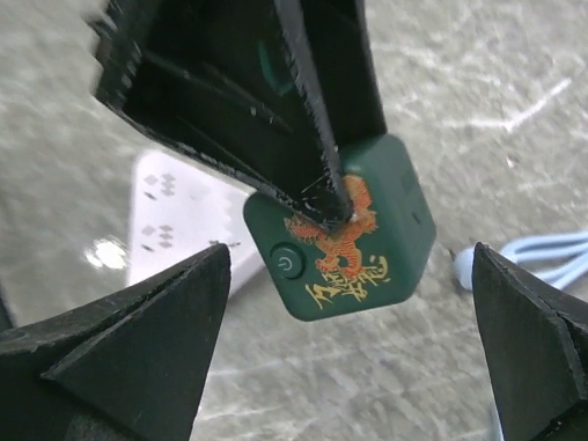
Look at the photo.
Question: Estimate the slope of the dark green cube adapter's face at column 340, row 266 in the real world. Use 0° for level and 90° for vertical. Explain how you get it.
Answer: Normal (right, down, forward): (-0.38, 0.36, -0.85)
Up: (-0.05, -0.35, -0.93)
Result: 47 degrees.

